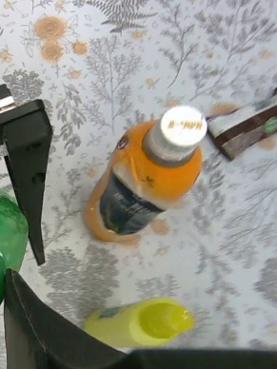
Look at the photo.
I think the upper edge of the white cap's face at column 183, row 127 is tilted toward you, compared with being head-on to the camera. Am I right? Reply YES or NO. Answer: NO
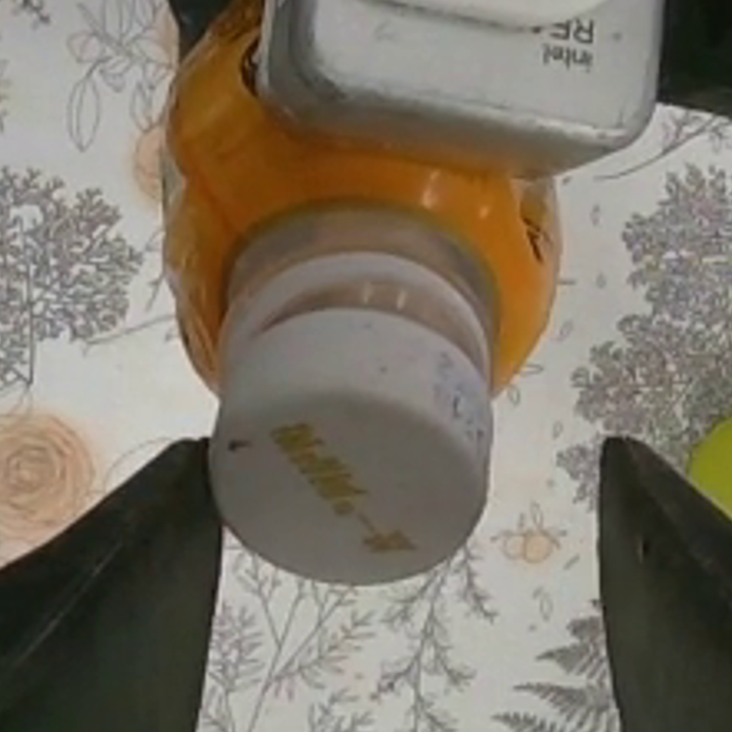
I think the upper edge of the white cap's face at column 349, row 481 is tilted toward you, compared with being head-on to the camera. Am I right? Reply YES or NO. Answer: YES
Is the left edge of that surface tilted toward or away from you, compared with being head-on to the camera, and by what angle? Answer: 8 degrees away
